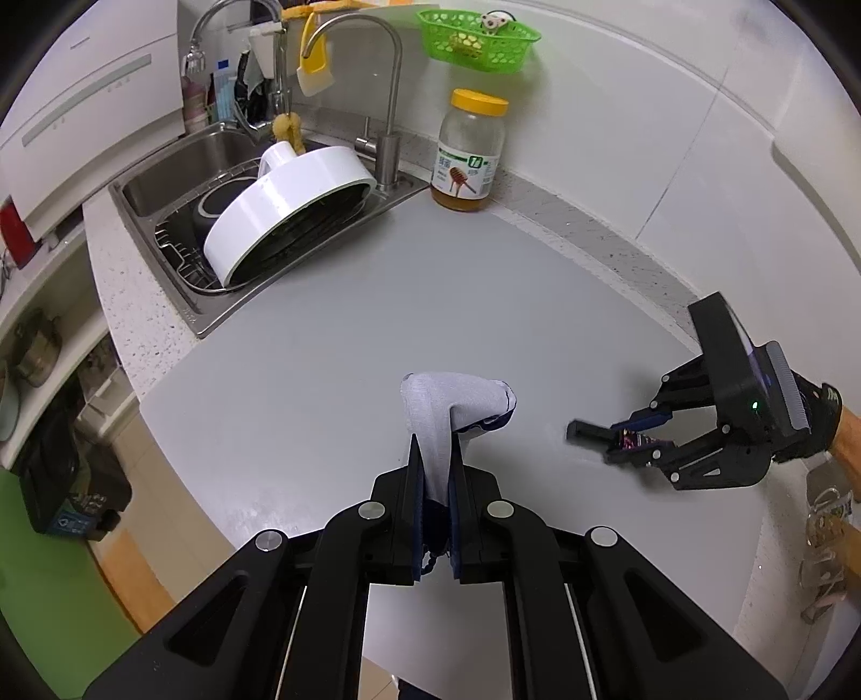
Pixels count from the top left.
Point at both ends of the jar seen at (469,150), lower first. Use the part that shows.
(457,210) and (480,91)

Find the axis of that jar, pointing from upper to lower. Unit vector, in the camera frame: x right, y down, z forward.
[-0.12, 0.65, 0.75]

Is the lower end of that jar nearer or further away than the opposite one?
Further away

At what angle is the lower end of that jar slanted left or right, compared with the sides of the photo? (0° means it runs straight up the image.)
Left by 11°

